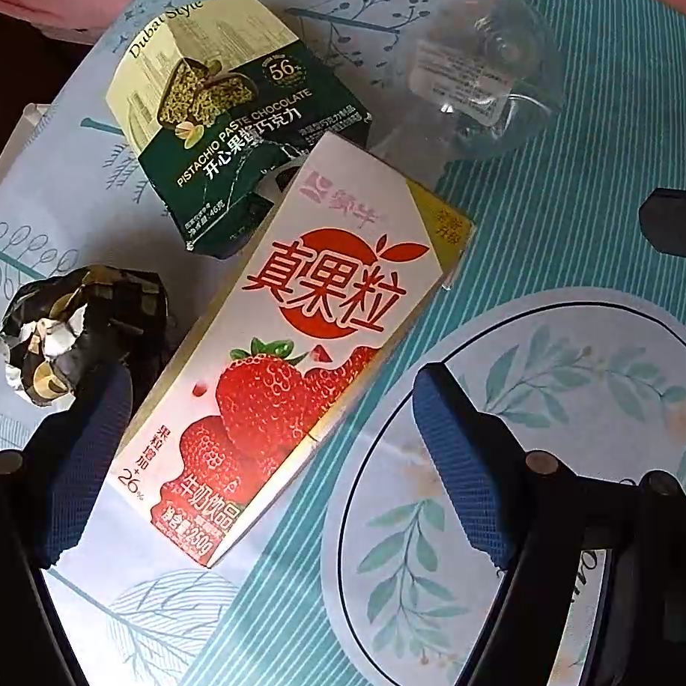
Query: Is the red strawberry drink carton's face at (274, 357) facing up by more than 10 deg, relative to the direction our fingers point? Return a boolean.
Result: true
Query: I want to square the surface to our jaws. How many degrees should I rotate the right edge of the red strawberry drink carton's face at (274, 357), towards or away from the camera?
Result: turn it away from the camera by 18 deg
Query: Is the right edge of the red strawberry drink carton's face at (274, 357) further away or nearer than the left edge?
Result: nearer
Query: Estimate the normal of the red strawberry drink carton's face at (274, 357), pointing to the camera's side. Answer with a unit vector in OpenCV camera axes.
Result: x=-0.14, y=0.07, z=-0.99
